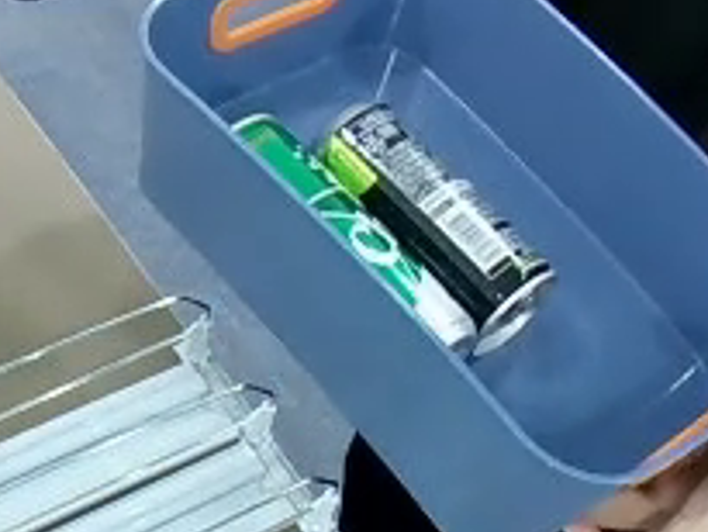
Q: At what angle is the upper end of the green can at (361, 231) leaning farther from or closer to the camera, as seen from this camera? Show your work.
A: Ends: upper (245, 117); lower (473, 348)
Axis, lower to upper (right, down, forward): (-0.67, -0.70, 0.27)
Result: farther by 17°
